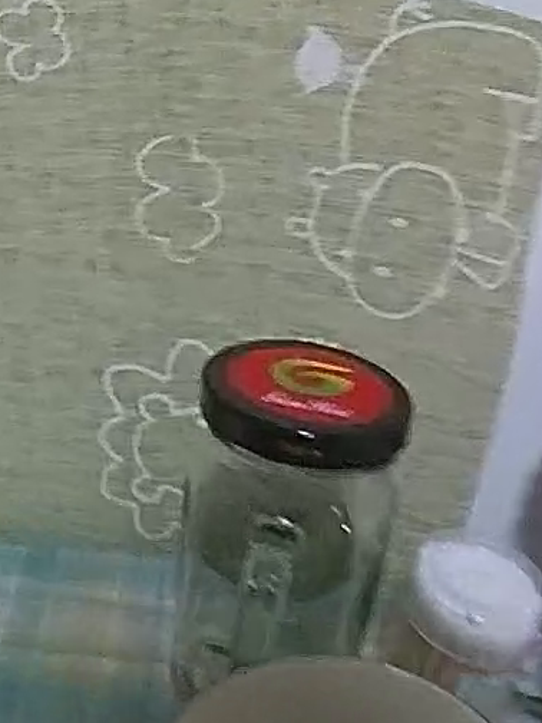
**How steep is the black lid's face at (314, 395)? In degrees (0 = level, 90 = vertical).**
2°.

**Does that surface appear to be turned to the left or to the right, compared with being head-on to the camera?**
Right.

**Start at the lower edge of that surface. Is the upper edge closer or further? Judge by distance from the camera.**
Further.

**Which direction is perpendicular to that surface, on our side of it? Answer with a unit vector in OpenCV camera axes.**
(0.11, -0.89, -0.45)

